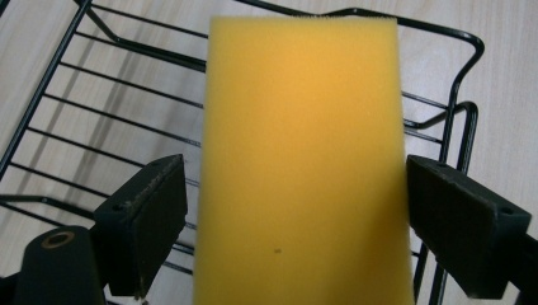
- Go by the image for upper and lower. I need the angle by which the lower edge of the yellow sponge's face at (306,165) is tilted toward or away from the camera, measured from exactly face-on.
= 7° toward the camera
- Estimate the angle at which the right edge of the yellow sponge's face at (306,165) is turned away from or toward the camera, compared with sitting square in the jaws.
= 0°
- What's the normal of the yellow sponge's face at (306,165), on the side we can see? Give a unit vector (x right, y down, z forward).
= [0.00, -0.16, -0.99]
